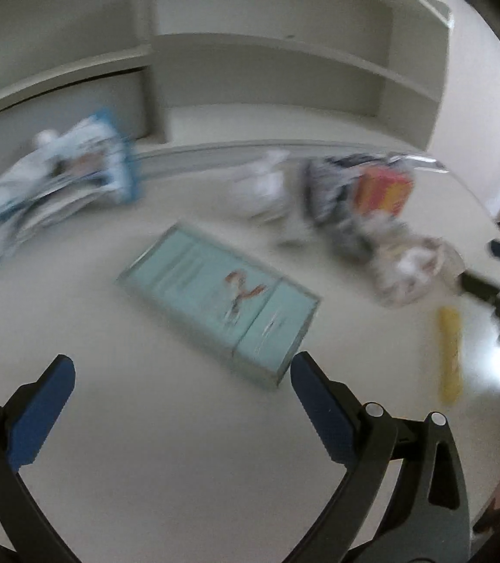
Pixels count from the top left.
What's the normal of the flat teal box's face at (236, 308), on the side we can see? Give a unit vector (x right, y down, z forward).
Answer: x=0.14, y=-0.49, z=-0.86
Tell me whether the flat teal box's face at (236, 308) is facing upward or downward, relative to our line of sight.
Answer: up
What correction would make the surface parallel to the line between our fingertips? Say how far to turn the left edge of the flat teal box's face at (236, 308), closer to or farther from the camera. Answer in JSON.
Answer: {"turn": "closer", "degrees": 6}
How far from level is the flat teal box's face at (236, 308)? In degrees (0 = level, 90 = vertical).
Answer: 6 deg
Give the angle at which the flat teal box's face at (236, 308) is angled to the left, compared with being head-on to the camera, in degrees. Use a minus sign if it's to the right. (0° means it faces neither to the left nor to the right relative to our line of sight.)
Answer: -7
